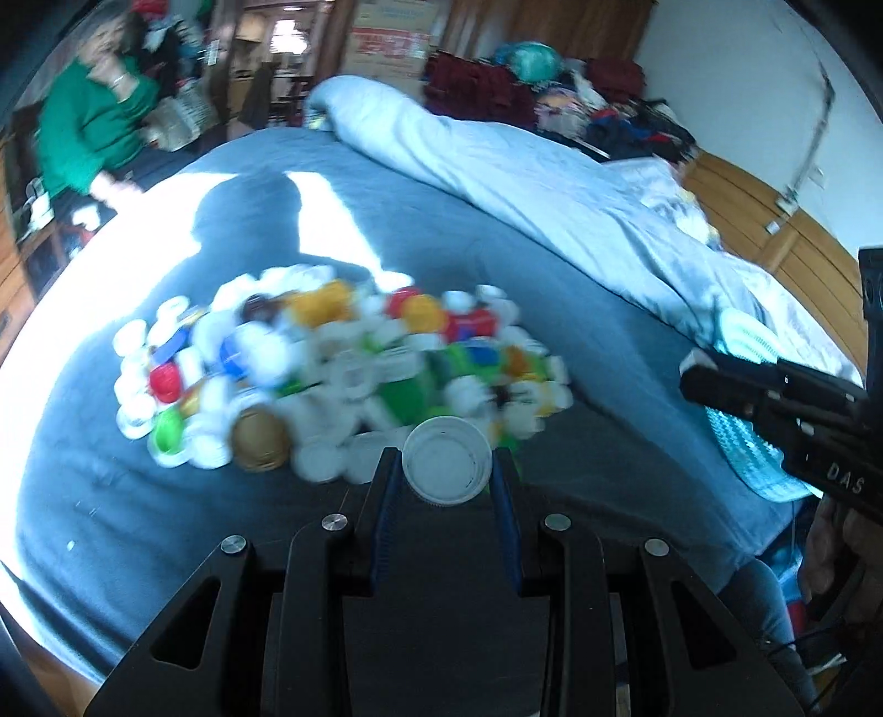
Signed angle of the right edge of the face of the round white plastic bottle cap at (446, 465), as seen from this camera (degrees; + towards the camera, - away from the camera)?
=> 0
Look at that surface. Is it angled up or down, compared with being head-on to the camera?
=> Up.
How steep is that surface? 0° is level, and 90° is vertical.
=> 20 degrees.
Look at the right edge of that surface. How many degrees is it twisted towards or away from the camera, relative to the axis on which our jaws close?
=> Towards by 1 degree.
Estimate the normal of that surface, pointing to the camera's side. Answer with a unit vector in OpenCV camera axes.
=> x=-0.01, y=-0.58, z=-0.82
